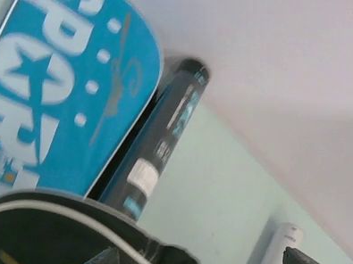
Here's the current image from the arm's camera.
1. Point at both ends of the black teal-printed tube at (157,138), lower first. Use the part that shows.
(116,211) and (199,62)
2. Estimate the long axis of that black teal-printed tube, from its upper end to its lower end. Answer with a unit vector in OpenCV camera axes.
x=-0.35, y=0.65, z=-0.68
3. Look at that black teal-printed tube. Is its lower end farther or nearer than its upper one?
Nearer
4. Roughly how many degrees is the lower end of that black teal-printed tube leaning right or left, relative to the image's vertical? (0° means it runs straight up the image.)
29° left
